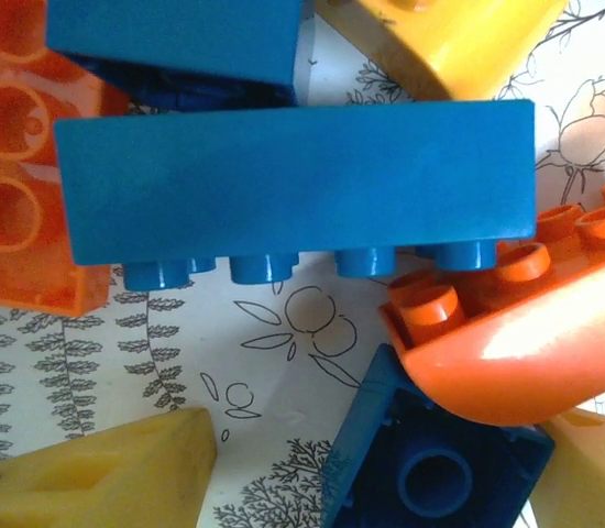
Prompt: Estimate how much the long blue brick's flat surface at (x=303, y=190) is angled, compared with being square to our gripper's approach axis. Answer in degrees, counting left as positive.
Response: -4

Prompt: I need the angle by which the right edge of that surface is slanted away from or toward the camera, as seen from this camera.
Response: 3° toward the camera

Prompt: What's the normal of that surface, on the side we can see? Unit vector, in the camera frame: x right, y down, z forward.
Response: [-0.06, 0.15, -0.99]

